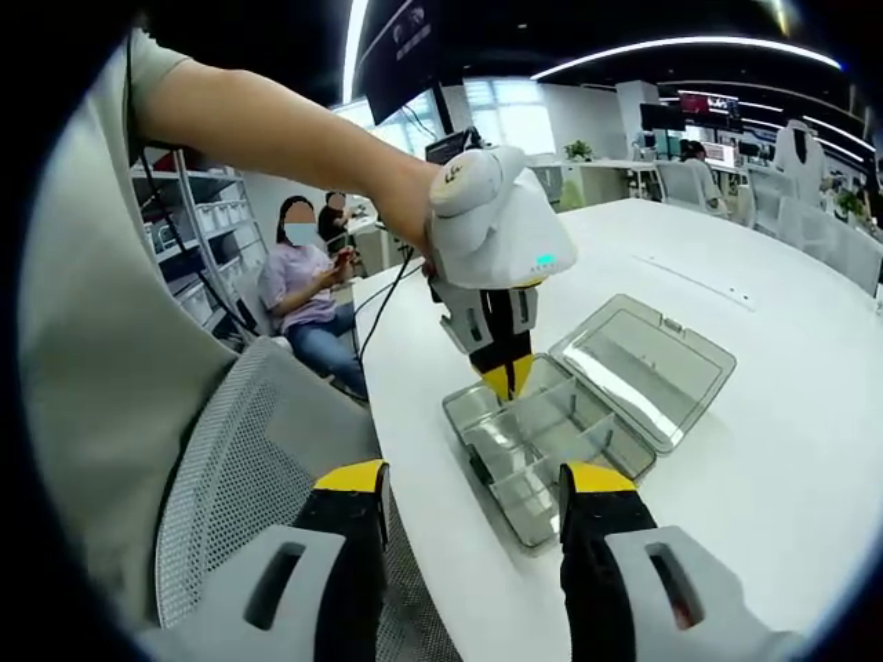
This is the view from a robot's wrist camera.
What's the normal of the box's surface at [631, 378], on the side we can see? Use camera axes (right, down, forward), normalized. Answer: [-0.53, -0.66, -0.52]
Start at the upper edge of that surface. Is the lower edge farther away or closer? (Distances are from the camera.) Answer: Closer
